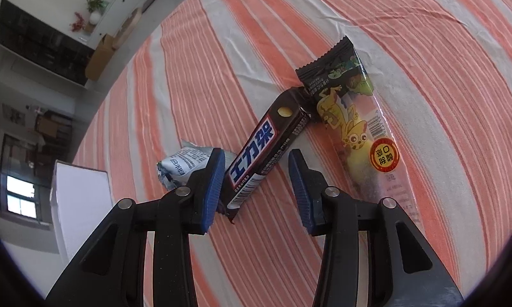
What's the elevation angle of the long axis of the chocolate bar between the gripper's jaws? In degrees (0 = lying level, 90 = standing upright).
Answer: 1°
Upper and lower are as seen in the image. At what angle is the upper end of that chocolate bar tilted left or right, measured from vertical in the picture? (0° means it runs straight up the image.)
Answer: right by 36°
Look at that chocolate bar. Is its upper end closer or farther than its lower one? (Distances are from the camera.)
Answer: closer
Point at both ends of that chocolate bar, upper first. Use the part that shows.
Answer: <304, 88> and <217, 210>
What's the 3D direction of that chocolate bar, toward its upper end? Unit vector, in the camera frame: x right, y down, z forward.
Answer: x=0.56, y=-0.79, z=-0.25
